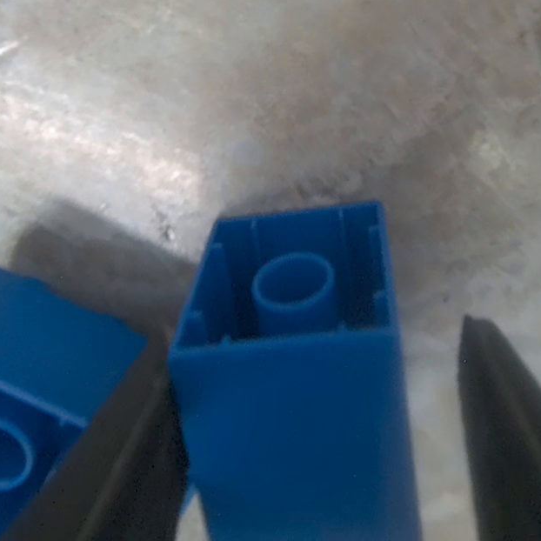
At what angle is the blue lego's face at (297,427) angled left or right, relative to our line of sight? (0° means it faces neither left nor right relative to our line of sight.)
Left by 5 deg.

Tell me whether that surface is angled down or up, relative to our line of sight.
Down.

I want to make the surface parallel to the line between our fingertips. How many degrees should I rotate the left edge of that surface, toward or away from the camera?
Turn it toward the camera by 2 deg.

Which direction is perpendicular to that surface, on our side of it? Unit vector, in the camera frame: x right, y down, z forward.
(-0.10, 0.54, -0.84)

